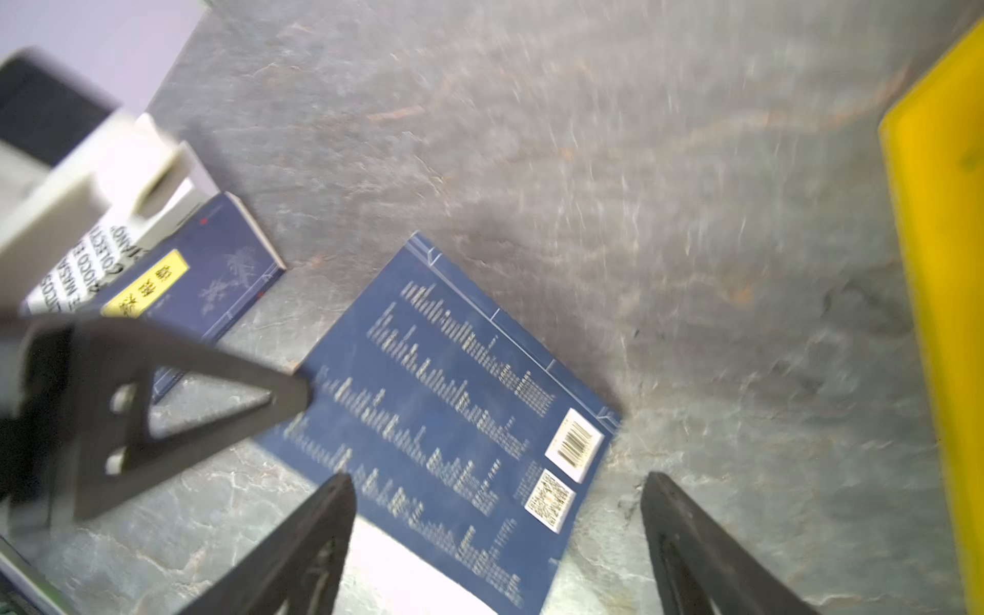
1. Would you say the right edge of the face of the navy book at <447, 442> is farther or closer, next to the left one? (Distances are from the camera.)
farther
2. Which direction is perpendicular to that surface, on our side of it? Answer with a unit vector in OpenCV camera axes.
[0.35, -0.20, -0.91]
